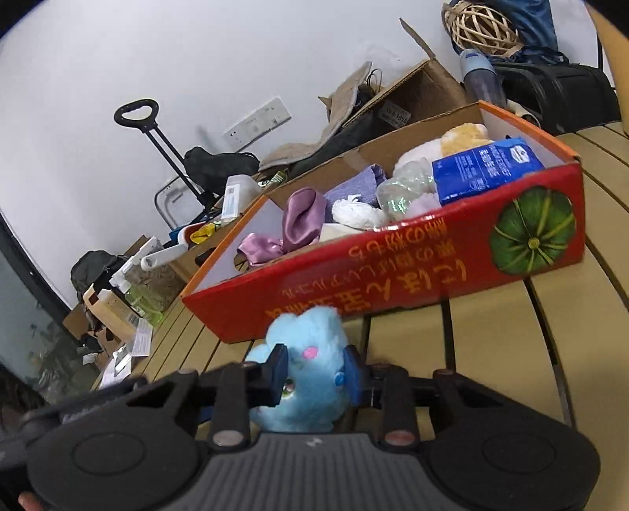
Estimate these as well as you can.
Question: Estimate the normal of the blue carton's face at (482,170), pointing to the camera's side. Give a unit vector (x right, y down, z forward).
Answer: x=-0.57, y=-0.65, z=-0.50

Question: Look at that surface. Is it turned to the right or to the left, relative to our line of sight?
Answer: To the left

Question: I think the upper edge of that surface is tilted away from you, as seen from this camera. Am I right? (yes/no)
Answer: Yes

